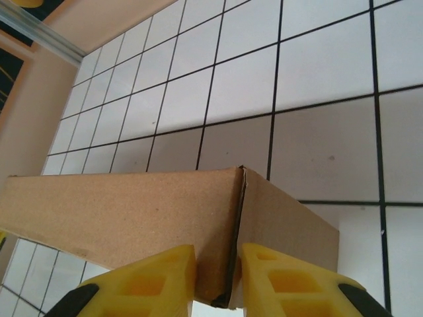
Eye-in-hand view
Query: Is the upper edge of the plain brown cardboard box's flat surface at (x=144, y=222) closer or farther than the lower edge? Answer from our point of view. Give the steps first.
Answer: Normal (right, down, forward): [-0.57, -0.37, -0.74]
Result: Farther.
